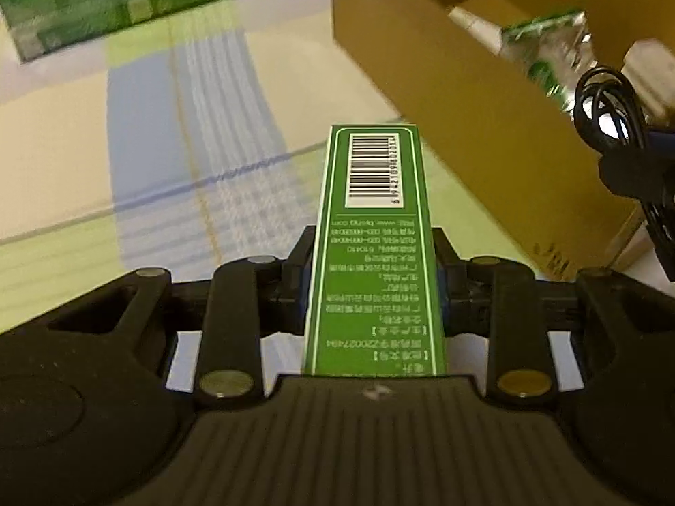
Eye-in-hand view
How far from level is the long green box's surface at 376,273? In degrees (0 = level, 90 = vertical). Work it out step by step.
Normal (right, down, forward): x=-0.08, y=-0.69, z=-0.72
Up: x=-0.01, y=-0.49, z=-0.87
Result: 15 deg

